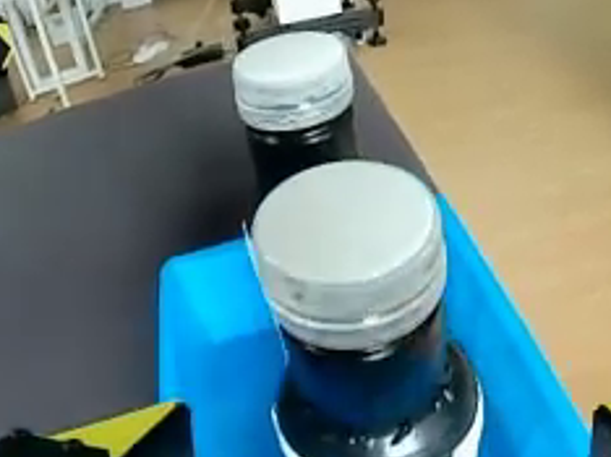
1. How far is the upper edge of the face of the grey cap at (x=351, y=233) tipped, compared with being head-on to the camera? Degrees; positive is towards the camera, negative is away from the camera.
-44
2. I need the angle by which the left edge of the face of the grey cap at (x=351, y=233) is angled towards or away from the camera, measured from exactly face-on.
away from the camera by 8°
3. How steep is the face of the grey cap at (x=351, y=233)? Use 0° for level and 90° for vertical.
4°
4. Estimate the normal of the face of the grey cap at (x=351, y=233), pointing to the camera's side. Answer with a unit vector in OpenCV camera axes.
x=-0.16, y=-0.70, z=-0.70
